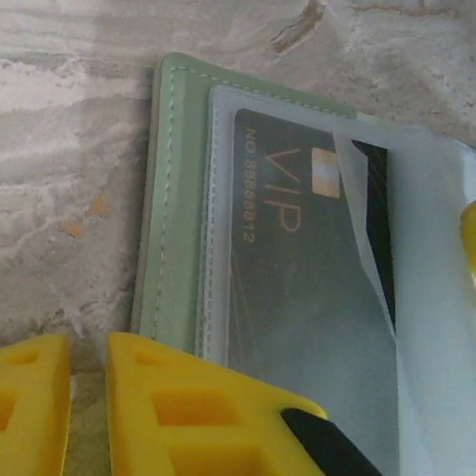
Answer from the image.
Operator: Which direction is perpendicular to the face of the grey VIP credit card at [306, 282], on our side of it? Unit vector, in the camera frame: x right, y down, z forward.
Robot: [0.59, -0.09, -0.80]
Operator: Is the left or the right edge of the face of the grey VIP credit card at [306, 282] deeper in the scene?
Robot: Right
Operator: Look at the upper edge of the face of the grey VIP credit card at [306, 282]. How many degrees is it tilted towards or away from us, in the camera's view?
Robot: Away by 2 degrees
